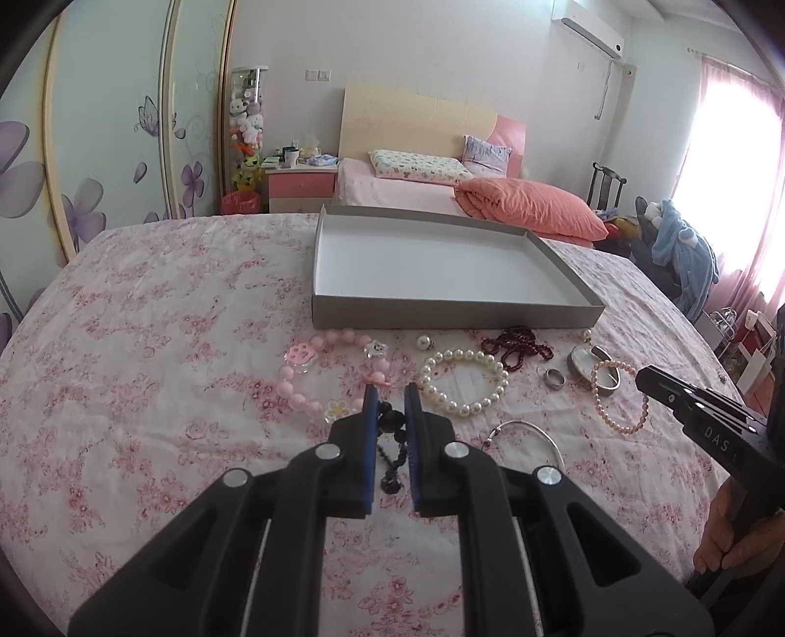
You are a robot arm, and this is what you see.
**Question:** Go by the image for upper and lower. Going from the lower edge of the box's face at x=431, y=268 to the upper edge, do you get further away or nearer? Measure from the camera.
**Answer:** Further away.

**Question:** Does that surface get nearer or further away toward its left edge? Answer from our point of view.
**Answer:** Nearer.

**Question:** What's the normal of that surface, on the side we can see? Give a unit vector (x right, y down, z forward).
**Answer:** (0.15, -0.74, -0.66)

